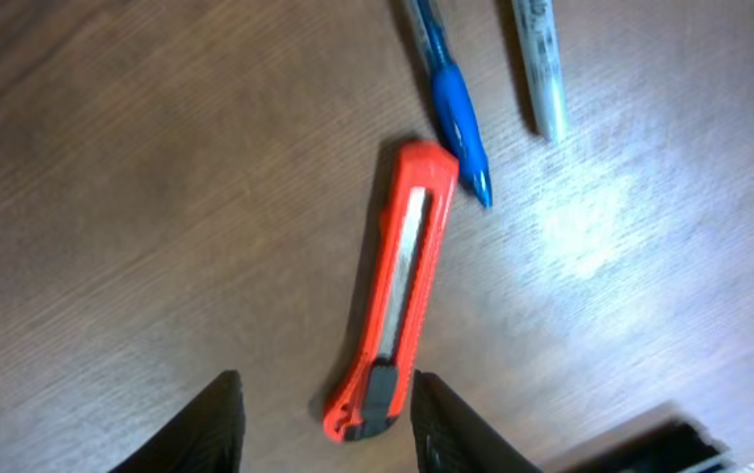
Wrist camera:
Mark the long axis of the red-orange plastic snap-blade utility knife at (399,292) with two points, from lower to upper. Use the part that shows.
(359,449) and (437,143)
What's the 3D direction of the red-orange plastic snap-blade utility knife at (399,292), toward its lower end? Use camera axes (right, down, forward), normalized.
[-0.20, 0.92, 0.35]
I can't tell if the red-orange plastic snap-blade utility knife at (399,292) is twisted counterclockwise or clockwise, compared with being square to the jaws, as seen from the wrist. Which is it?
clockwise
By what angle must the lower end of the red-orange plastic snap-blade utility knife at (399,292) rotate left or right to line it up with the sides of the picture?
turn it 14° right
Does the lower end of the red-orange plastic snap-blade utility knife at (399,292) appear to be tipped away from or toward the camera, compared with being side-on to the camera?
away
